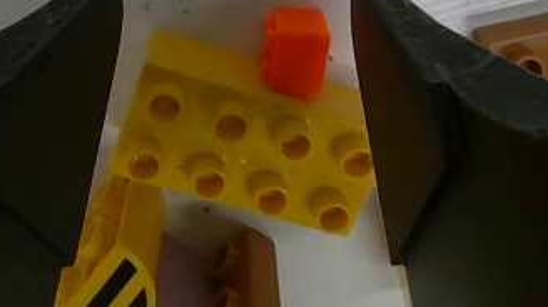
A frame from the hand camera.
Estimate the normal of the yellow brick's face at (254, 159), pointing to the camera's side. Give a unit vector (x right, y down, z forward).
(0.07, 0.57, -0.82)
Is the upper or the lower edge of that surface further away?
lower
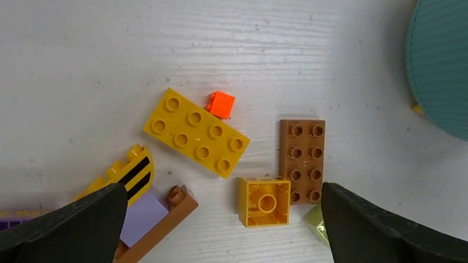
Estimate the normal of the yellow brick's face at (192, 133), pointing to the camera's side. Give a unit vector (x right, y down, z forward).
(0.23, 0.08, -0.97)
